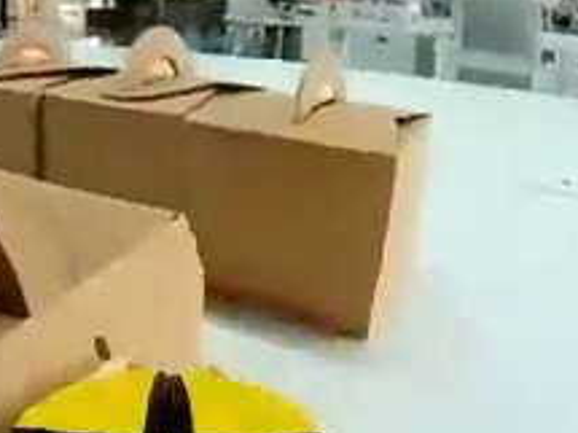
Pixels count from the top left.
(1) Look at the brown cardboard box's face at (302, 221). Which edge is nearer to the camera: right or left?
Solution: Right
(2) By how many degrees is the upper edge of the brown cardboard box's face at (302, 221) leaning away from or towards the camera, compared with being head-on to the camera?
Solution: 21 degrees towards
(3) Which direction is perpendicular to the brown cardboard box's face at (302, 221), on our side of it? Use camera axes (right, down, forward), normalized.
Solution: x=-0.40, y=0.32, z=-0.86
